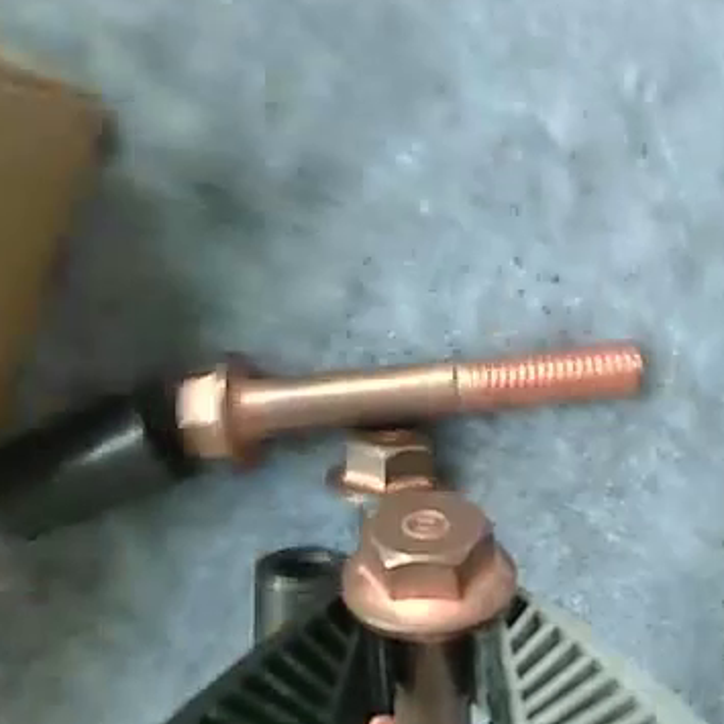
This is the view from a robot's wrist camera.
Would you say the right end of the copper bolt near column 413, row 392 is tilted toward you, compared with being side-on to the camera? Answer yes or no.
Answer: Yes
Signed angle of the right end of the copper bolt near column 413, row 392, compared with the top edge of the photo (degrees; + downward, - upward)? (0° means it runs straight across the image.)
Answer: -6
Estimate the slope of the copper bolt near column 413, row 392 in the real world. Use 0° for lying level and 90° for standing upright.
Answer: 5°
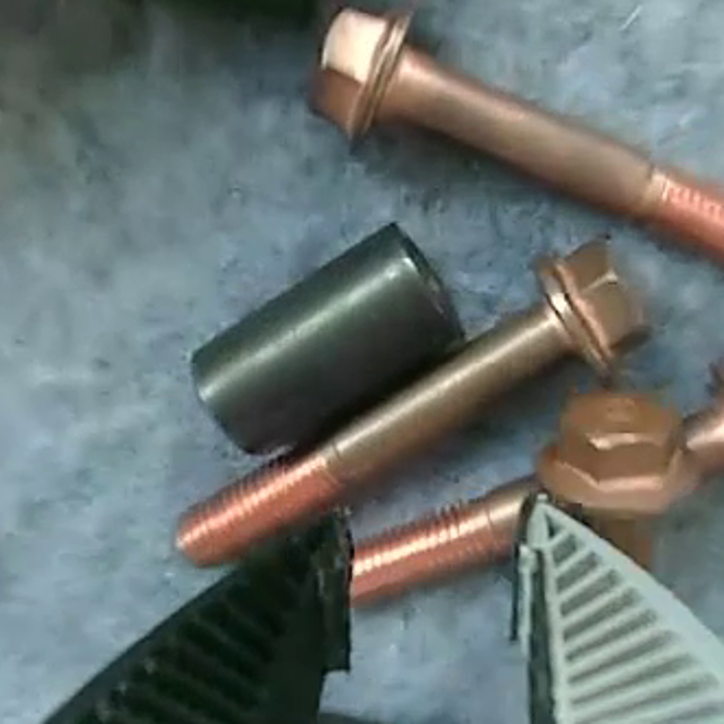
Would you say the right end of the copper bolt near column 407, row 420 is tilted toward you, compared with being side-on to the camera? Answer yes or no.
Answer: Yes
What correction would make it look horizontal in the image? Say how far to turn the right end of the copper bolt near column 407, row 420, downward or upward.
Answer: Turn it 31° down
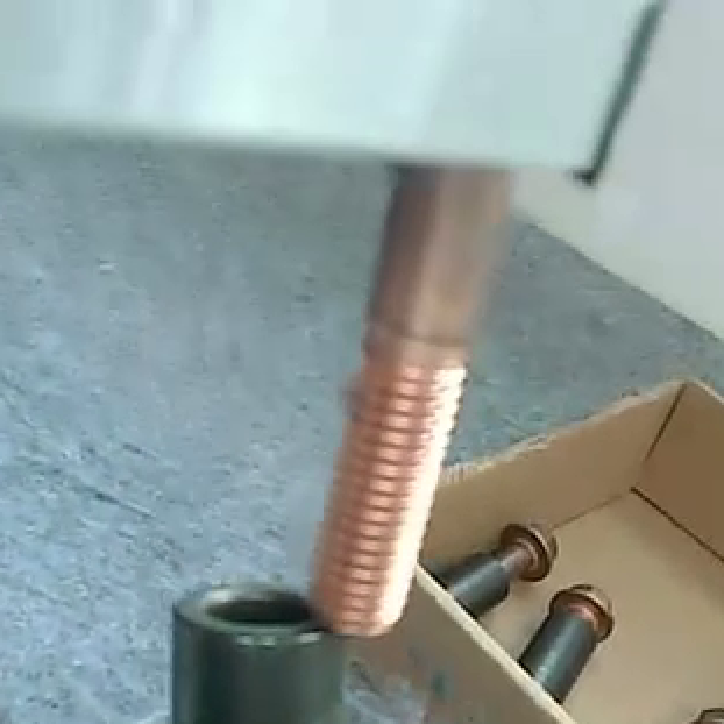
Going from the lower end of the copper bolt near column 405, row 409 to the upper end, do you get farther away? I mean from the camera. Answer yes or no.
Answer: No
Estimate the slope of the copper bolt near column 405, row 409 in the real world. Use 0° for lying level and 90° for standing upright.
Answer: 69°
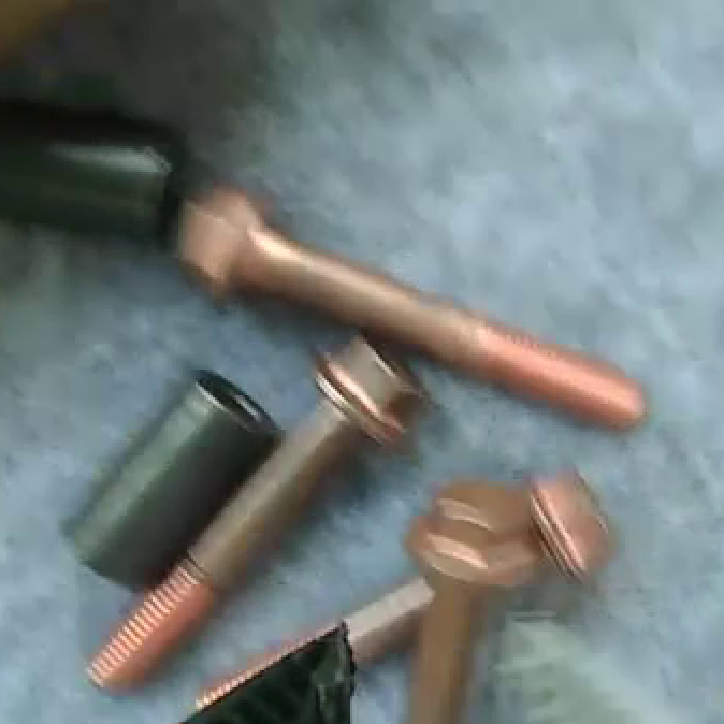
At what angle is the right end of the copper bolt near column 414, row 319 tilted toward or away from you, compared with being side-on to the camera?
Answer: 4° away
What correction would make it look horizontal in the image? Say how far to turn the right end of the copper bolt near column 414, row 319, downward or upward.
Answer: Turn it 22° up
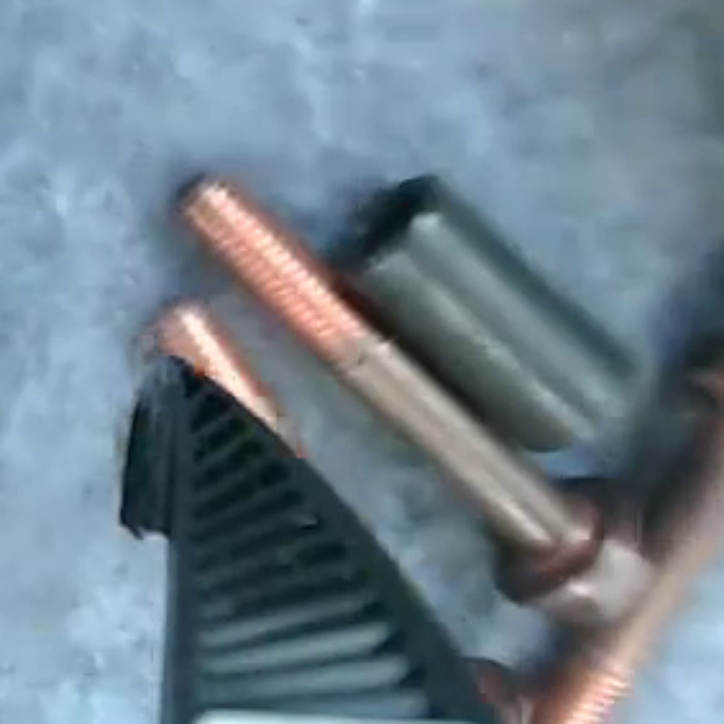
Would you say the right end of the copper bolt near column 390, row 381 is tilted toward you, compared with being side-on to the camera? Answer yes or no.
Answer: No
